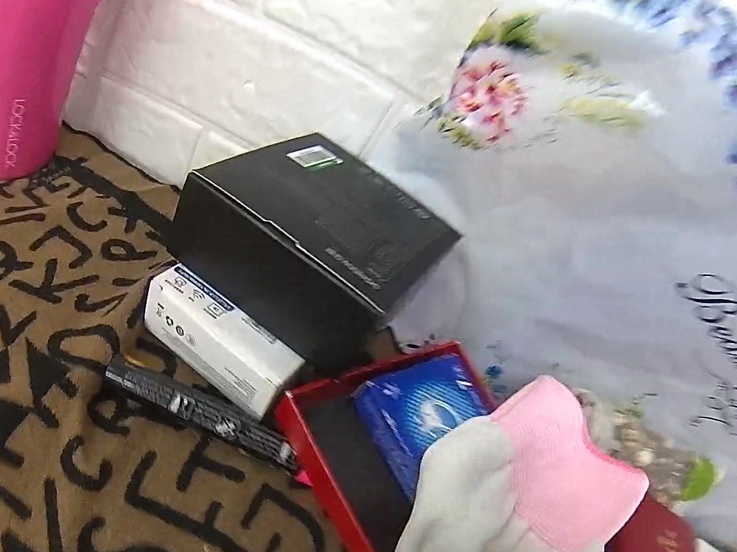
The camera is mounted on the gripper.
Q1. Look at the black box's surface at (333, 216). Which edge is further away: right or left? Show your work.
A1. Normal (right, down, forward): x=0.45, y=-0.69, z=-0.56
Result: The right edge.

